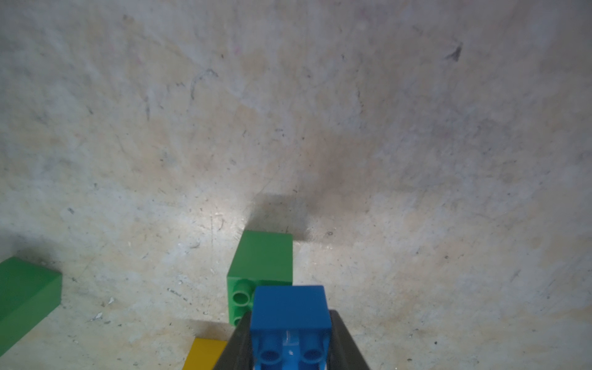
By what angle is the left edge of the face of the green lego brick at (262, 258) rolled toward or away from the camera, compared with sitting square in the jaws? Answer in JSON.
{"direction": "toward", "degrees": 6}
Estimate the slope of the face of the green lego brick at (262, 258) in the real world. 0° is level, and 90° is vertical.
88°
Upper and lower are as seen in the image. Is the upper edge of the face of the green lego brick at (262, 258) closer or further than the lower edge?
further
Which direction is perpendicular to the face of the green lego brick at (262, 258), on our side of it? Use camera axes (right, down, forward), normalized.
(0.11, -0.91, -0.40)
